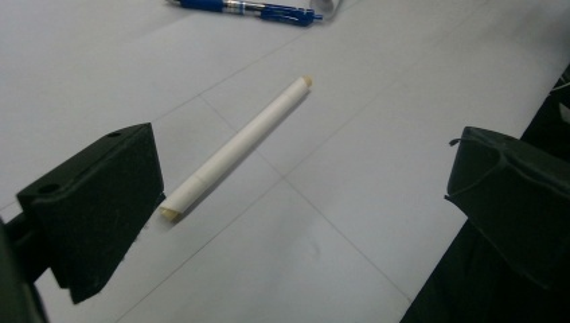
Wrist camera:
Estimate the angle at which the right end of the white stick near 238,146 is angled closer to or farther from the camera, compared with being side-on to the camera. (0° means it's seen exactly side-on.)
26 degrees farther
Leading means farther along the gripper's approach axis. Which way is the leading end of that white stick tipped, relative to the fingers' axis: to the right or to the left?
Right
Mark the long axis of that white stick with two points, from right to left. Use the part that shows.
310,79 and 164,216
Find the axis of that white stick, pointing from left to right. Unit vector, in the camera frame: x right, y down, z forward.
(0.60, -0.66, 0.45)
